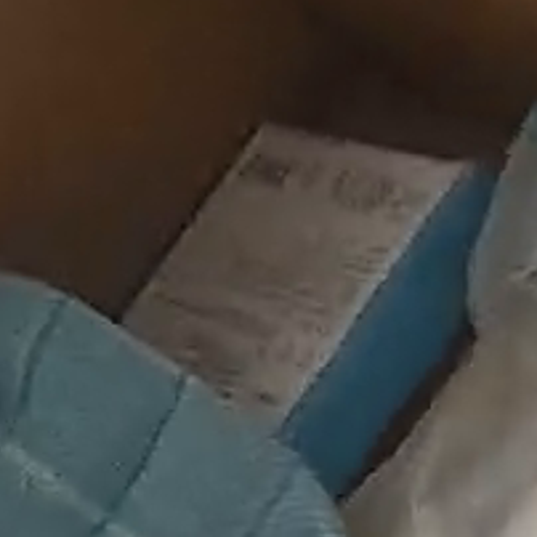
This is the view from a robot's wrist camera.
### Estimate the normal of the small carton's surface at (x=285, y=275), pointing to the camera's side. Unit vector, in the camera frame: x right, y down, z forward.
[-0.57, -0.61, -0.54]

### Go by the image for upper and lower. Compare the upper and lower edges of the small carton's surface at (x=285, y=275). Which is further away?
Upper

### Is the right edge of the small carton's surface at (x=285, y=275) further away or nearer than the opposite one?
Nearer

